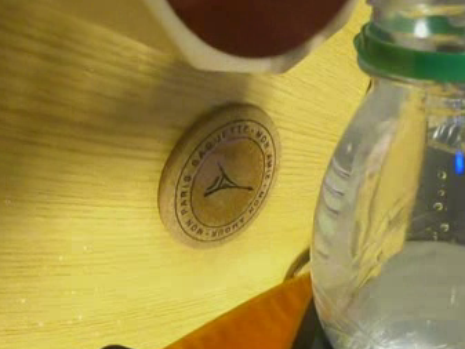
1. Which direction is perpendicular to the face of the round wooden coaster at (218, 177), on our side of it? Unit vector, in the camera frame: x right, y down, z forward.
[0.73, 0.35, -0.59]
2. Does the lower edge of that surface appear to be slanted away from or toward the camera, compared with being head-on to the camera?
away
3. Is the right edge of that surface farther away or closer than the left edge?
farther away
